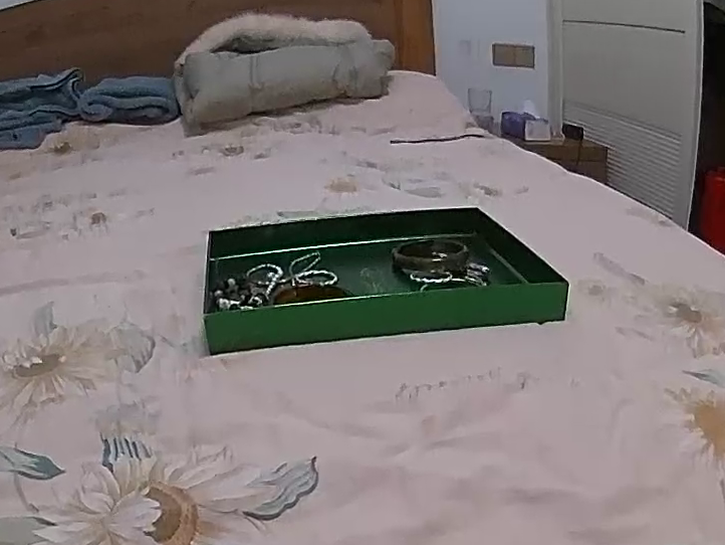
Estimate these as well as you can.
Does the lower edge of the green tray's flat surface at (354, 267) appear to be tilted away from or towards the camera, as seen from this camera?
towards
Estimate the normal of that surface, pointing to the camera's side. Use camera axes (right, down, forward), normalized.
[-0.04, -0.94, -0.33]
